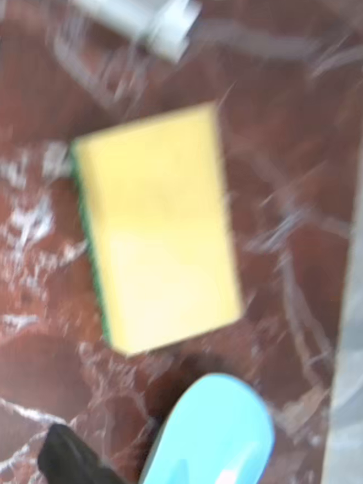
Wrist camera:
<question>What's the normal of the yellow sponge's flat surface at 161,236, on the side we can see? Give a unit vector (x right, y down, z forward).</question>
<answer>[0.66, 0.09, -0.74]</answer>
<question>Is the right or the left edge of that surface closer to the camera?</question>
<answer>the left edge</answer>
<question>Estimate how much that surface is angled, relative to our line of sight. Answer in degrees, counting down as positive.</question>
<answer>6</answer>
